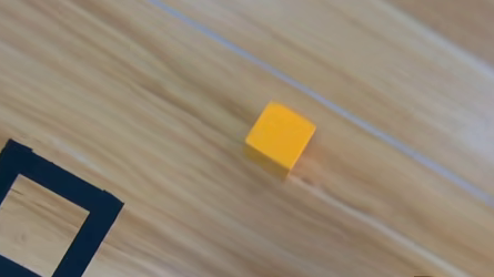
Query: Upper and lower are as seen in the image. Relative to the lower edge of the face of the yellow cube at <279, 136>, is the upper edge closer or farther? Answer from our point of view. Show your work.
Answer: Normal (right, down, forward): x=0.04, y=-0.32, z=-0.95
Result: Farther.
